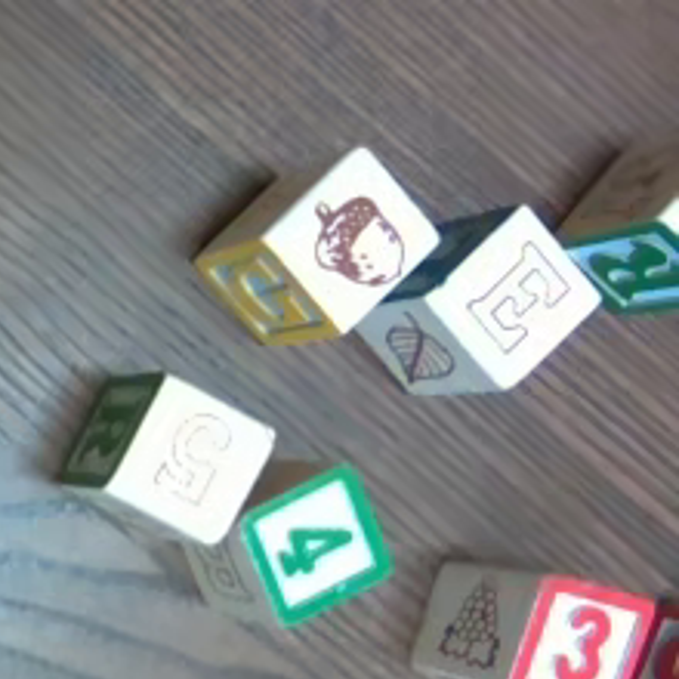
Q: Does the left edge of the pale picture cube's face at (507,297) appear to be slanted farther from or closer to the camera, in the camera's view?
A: Closer
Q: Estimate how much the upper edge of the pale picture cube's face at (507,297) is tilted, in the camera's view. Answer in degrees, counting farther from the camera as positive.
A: 5
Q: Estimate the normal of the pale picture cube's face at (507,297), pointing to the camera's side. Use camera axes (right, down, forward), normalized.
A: [0.57, -0.05, -0.82]
